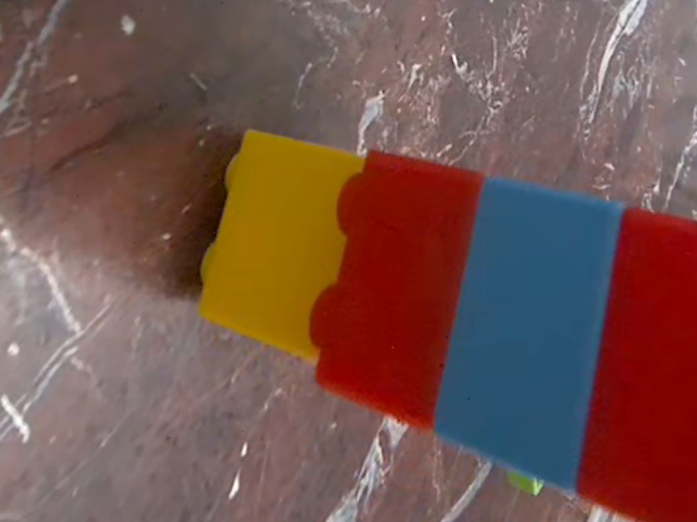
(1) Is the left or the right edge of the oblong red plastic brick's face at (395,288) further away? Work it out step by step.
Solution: Normal (right, down, forward): [-0.60, -0.14, -0.79]
Result: left
